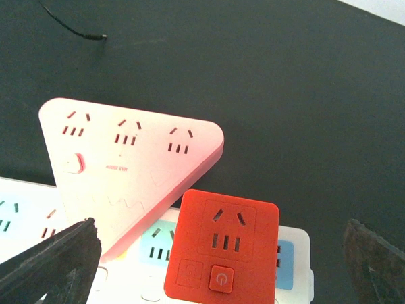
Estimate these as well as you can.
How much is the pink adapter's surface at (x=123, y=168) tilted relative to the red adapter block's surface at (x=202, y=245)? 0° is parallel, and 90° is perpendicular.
1°
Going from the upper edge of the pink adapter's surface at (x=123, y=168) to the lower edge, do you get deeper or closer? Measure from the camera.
Closer
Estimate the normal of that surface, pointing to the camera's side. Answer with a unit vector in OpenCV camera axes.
[0.04, -0.41, -0.91]
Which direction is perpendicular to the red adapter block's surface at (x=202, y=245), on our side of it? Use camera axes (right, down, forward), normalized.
[0.03, -0.41, -0.91]
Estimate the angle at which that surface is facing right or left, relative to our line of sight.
Right by 1°
